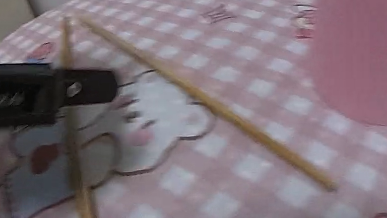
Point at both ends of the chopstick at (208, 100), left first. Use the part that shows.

(78, 18) and (334, 190)

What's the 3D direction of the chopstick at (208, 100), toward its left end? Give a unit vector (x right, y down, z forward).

(-0.66, -0.47, 0.59)

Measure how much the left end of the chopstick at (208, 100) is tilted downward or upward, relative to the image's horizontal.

Up by 34°

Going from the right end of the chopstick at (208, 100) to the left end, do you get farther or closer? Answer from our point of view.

Farther

